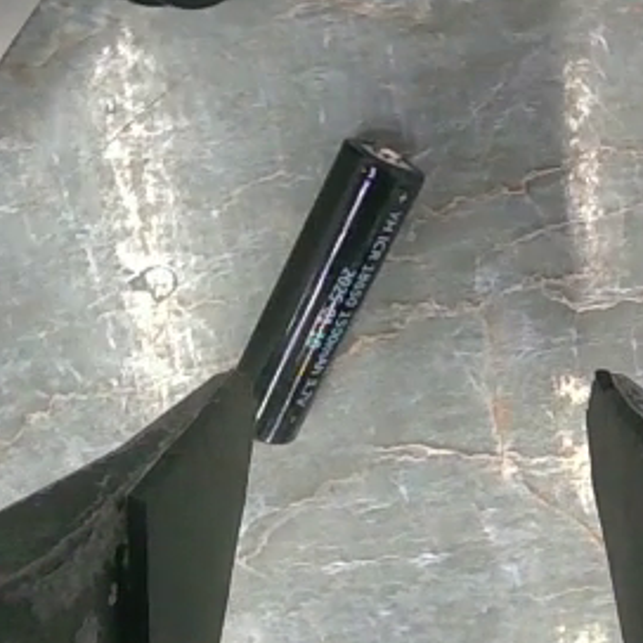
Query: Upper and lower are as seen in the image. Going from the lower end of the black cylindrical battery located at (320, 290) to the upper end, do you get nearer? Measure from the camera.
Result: Yep.
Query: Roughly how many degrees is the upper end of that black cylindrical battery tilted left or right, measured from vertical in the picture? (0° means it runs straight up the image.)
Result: 24° right.
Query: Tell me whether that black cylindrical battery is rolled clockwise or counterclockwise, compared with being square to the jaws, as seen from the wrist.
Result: Clockwise.
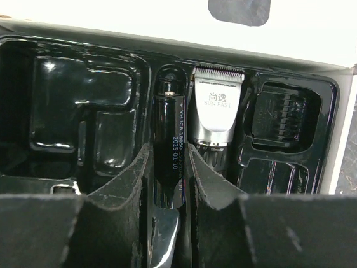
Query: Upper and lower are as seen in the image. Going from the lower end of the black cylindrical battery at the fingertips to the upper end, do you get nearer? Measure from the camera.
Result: Yep.
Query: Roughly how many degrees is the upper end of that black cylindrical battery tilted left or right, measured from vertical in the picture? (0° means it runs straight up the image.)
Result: 1° right.
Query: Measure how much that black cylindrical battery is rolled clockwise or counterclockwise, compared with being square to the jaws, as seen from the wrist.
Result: 2° clockwise.
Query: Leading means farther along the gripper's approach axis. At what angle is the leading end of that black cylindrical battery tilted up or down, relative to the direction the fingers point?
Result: 52° up.
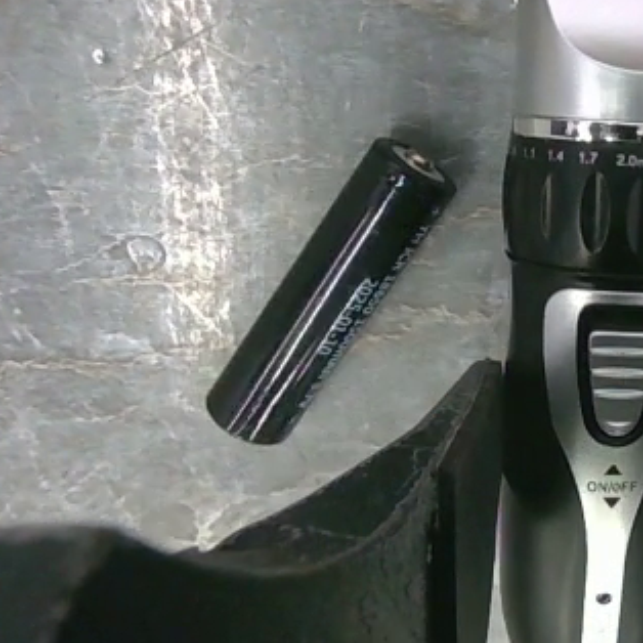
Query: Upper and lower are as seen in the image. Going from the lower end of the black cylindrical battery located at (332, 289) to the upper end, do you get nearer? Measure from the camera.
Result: Yep.
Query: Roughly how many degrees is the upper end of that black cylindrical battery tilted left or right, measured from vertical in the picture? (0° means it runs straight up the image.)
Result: 33° right.
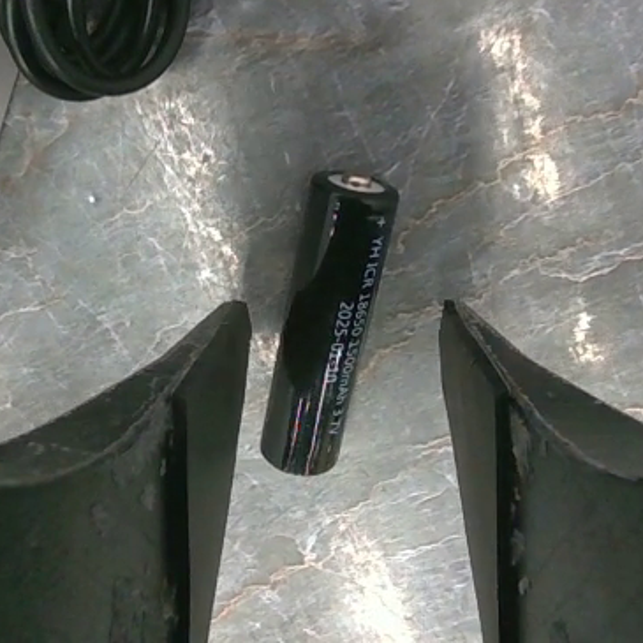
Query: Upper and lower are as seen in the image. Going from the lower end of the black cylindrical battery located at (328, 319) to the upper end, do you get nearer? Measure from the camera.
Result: Yep.
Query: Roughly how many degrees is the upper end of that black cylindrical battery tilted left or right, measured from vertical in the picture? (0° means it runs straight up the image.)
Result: 12° right.
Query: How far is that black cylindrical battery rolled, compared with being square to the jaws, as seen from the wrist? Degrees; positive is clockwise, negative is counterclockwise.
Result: 14
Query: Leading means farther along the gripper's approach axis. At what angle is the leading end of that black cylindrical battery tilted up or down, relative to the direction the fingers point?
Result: 57° up.
